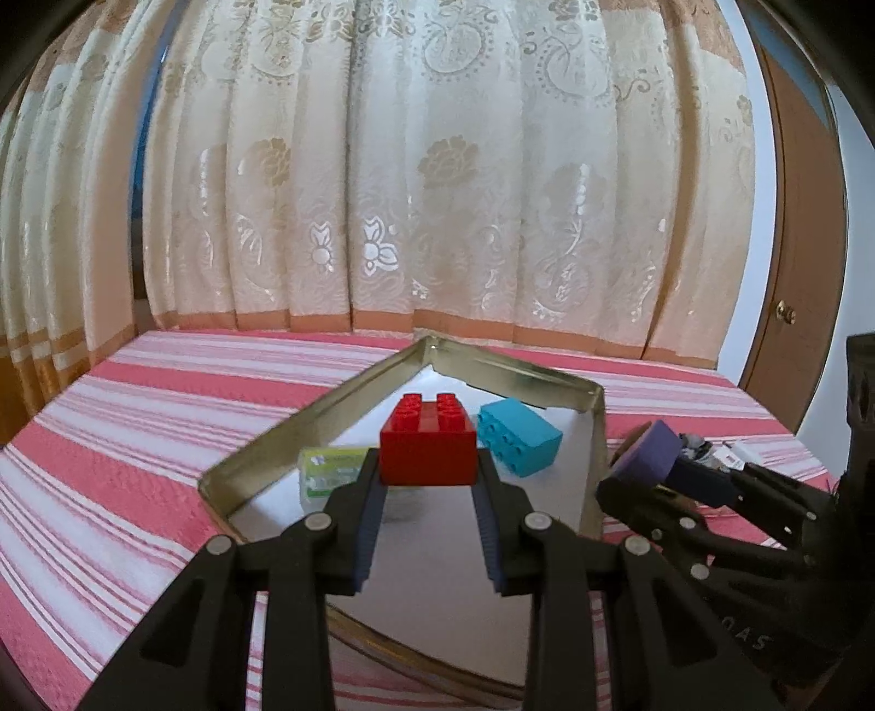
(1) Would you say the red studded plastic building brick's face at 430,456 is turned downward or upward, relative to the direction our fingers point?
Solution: Upward
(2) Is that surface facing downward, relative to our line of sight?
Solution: Yes
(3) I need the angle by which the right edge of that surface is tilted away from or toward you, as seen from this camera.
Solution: Away from me by 1°
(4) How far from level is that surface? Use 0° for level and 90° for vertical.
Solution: 72°
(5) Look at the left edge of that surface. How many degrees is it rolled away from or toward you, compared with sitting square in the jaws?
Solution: 0°
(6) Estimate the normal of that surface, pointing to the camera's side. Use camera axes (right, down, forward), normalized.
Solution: (0.04, 0.07, -1.00)
